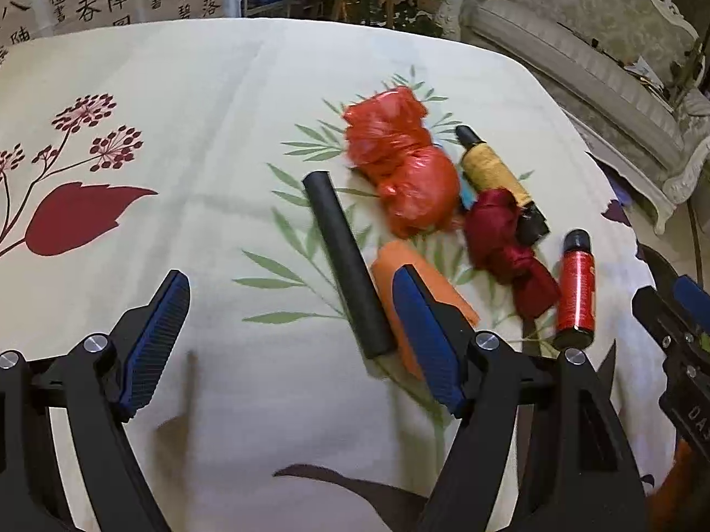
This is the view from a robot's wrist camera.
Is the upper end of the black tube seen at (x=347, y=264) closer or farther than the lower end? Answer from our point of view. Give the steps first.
Ends: upper (x=312, y=172); lower (x=381, y=355)
Axis, lower to upper (right, down, forward): x=-0.34, y=-0.87, z=0.37
Result: Farther

